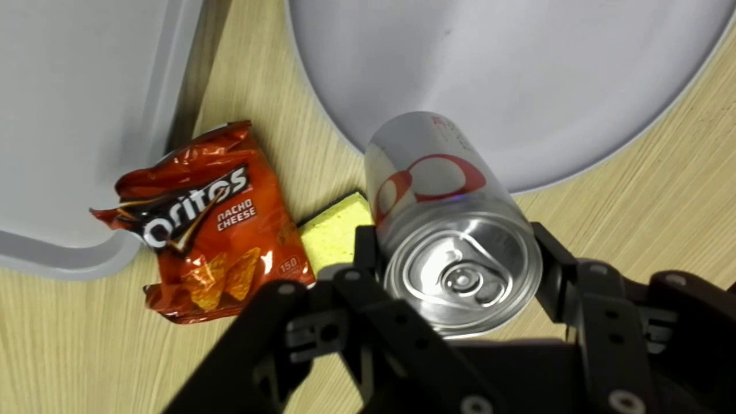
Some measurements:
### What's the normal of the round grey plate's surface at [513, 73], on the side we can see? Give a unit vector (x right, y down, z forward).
(0.08, 0.55, -0.83)

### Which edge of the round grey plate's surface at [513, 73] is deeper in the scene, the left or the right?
the right edge

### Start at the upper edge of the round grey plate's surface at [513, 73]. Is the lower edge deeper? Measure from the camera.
yes

